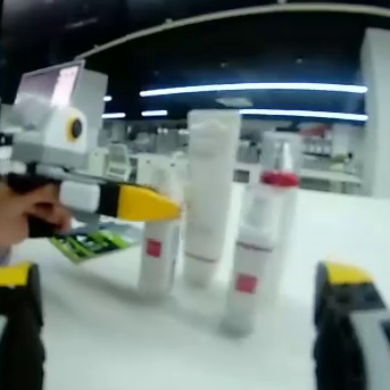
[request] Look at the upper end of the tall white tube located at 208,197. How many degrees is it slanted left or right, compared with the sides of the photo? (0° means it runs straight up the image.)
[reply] right by 6 degrees
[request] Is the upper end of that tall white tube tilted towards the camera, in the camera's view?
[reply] yes
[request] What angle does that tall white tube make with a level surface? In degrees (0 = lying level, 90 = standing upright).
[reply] 88 degrees
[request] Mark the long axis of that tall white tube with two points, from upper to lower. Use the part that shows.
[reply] 215,109 and 198,285
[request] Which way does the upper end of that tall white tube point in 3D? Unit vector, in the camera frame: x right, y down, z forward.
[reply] [0.09, -0.99, -0.14]
